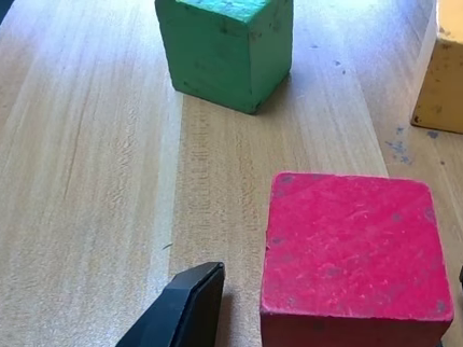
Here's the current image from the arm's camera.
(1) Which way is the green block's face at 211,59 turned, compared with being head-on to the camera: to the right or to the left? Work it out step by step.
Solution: Normal (right, down, forward): (-0.48, 0.62, -0.62)
Result: to the left
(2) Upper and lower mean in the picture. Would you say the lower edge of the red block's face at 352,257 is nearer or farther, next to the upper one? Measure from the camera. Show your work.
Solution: Normal (right, down, forward): (-0.09, -0.68, -0.73)
Result: nearer
